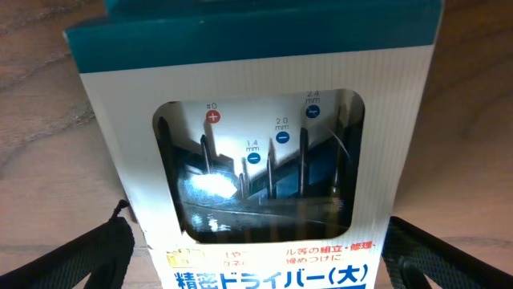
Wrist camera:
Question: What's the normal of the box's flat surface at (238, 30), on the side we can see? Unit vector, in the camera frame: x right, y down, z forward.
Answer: (0.00, 0.46, -0.89)

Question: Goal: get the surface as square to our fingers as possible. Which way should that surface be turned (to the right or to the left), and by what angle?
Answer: 0°

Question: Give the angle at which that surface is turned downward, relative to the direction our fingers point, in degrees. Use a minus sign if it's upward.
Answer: 3

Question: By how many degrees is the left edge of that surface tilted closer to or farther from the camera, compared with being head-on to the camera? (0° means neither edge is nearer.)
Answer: 3° farther

